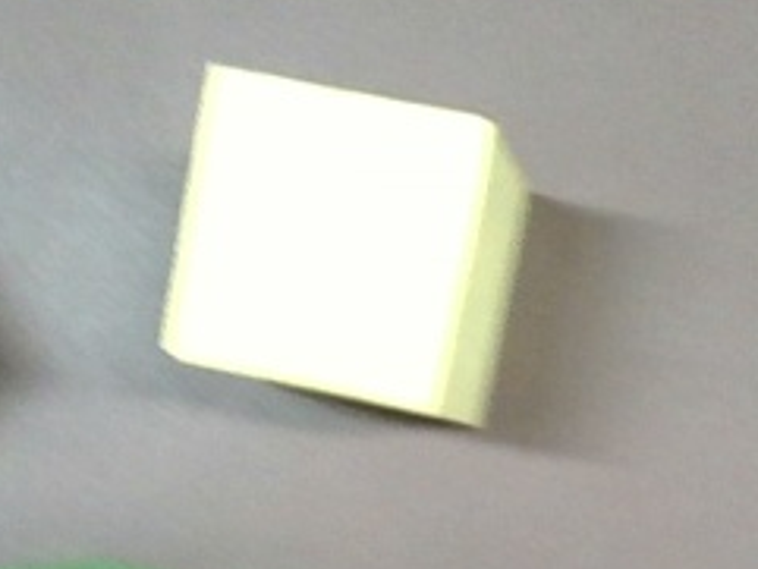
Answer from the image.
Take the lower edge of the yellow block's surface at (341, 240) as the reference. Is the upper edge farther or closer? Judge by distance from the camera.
Farther.
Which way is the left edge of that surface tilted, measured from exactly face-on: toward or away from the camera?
Away.
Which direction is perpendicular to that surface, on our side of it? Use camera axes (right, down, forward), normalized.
[-0.23, -0.14, -0.96]
